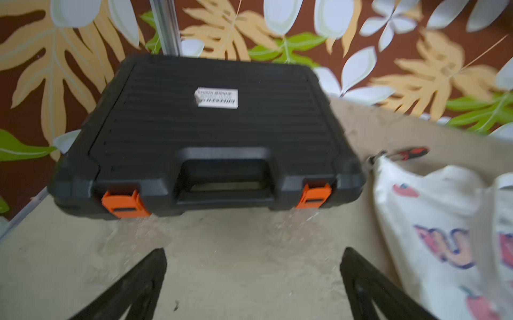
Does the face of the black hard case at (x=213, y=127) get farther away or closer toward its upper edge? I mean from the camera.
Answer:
farther away
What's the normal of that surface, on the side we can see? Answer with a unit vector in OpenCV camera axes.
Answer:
[0.12, -0.58, -0.80]
